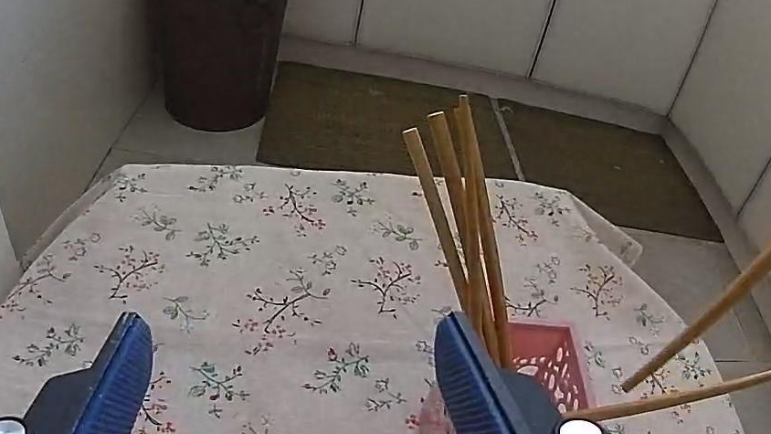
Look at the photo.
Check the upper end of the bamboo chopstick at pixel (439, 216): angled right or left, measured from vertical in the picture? left
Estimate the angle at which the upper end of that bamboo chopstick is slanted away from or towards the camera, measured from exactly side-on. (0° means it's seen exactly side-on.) towards by 12 degrees
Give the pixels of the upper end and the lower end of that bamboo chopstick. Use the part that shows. (409, 129) and (467, 305)
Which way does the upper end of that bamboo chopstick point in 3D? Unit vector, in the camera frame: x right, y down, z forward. x=-0.33, y=-0.93, z=-0.18
